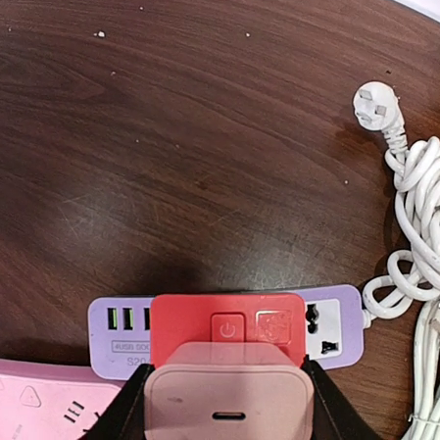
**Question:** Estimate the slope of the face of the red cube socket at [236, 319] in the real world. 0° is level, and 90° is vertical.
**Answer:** 7 degrees

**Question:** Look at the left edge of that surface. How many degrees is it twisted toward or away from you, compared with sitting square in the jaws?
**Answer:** 1 degree toward me

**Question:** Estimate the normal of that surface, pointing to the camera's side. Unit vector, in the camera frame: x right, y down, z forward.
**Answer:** [-0.01, -0.33, -0.94]

